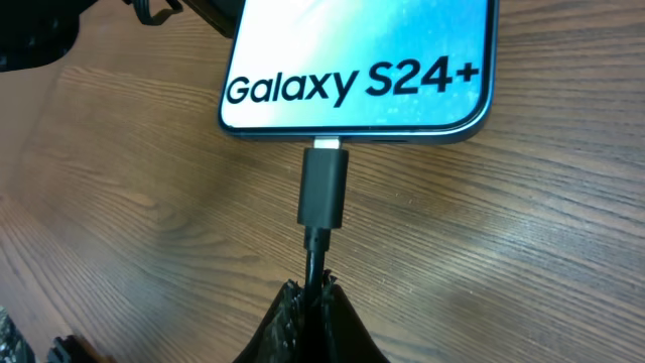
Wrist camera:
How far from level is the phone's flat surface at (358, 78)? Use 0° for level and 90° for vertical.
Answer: 3 degrees
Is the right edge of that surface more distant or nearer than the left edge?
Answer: nearer
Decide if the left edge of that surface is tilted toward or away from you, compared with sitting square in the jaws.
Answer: away from me
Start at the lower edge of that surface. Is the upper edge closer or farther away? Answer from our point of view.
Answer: farther away
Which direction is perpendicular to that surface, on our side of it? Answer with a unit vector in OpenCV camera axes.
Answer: x=-0.42, y=-0.21, z=-0.88
